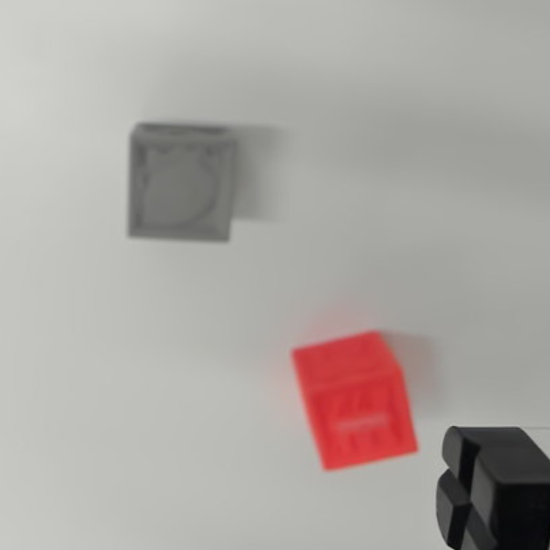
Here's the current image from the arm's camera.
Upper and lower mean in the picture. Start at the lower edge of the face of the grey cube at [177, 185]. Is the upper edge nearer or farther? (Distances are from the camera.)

Nearer.

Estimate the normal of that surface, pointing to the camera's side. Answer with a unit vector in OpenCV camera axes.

[0.14, 0.27, -0.95]

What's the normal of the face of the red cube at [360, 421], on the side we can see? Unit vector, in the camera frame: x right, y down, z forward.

[0.10, 0.25, -0.96]

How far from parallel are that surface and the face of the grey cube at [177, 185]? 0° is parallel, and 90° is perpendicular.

2°.

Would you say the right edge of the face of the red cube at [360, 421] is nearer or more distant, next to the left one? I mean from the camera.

More distant.

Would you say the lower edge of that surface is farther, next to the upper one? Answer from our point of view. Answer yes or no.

Yes.

